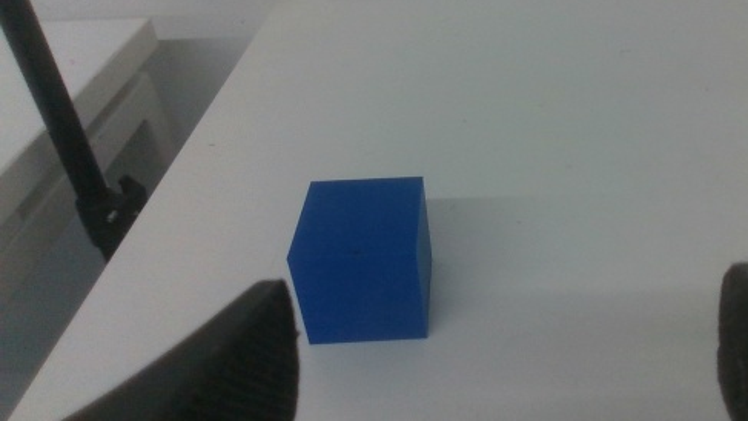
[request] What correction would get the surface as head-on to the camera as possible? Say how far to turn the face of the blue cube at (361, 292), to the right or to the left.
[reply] turn it 6 deg right
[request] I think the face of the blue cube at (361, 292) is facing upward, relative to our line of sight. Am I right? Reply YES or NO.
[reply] NO
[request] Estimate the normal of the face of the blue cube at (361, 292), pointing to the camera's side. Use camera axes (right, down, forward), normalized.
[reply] x=-0.06, y=0.65, z=-0.76
